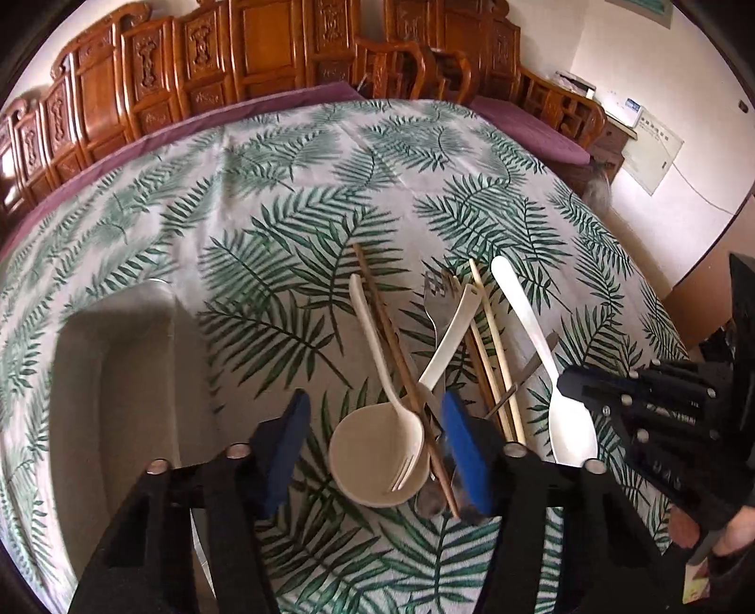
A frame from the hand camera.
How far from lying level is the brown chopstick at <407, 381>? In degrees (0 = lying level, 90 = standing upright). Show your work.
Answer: Ends: upper <355, 243>; lower <458, 518>
Axis, lower to upper (right, down, forward): [-0.27, -0.72, 0.64]
Up: [0.09, -0.54, -0.83]
Result: 9°.
